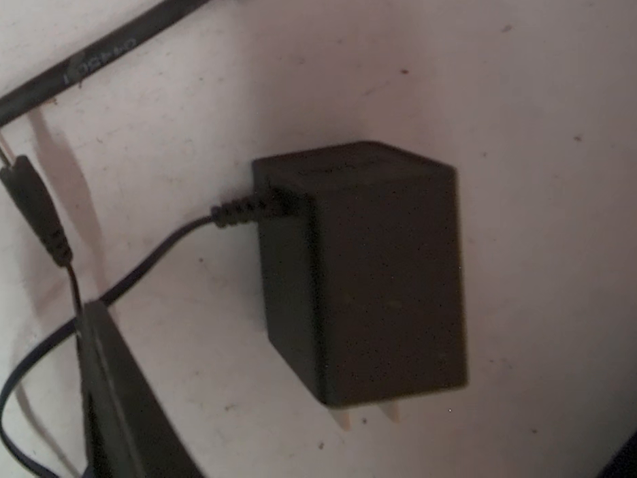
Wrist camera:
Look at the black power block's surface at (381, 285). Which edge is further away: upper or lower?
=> lower
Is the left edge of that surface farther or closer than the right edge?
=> closer
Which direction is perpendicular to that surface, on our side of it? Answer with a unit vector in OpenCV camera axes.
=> x=0.52, y=0.36, z=-0.77
